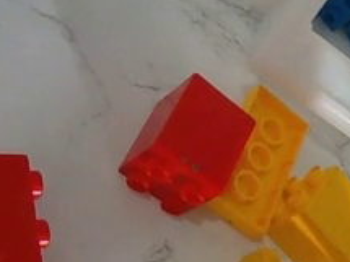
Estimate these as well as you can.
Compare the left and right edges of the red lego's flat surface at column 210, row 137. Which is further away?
Right
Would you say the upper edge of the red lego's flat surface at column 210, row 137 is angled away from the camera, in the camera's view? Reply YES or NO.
YES
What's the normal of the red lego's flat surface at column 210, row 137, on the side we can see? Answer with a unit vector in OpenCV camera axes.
(0.47, -0.35, -0.81)
